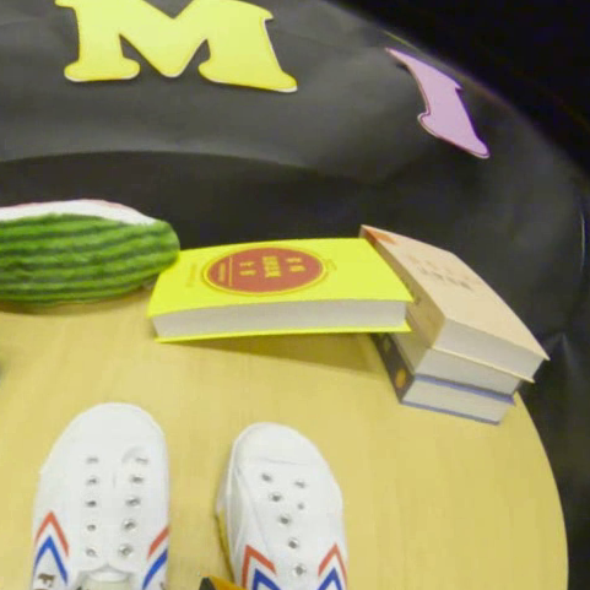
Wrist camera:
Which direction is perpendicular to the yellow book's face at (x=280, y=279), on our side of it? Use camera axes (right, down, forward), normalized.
x=-0.07, y=-0.85, z=-0.53
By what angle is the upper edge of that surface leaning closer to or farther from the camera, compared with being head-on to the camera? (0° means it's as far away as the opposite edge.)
farther by 61°
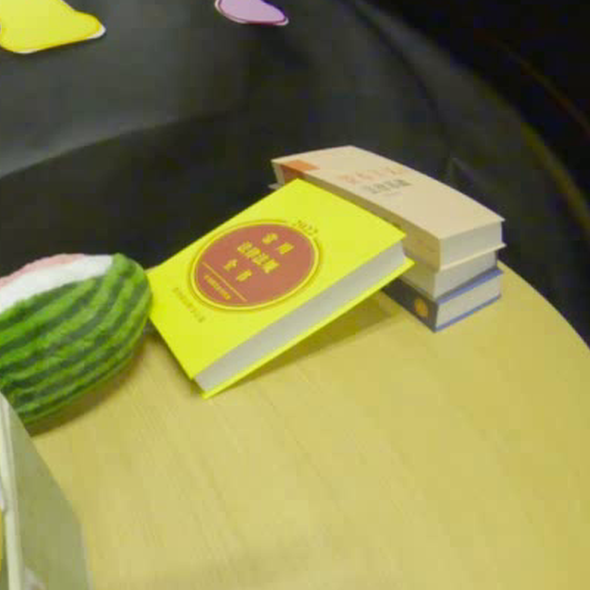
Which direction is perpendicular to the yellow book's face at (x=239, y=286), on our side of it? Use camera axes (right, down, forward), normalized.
x=-0.23, y=-0.67, z=-0.71
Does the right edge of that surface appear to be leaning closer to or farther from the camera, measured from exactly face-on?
closer
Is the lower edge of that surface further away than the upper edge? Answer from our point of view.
no
